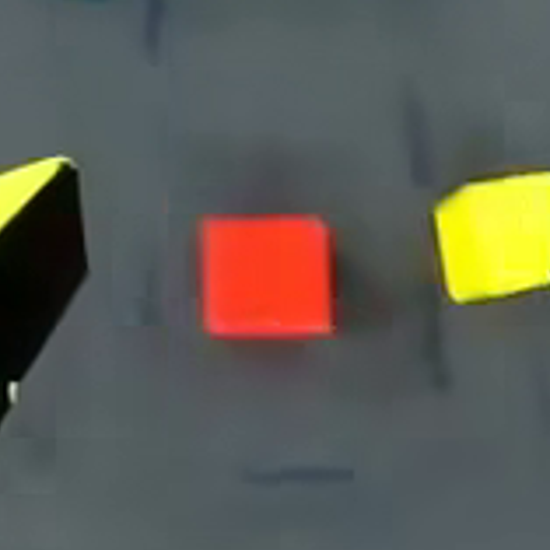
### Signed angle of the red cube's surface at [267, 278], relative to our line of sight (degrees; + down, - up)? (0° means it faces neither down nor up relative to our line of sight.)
-5

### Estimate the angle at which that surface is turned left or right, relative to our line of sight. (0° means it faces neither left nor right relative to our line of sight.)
Right by 4 degrees

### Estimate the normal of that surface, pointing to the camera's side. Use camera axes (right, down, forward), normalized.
(0.08, -0.09, -0.99)

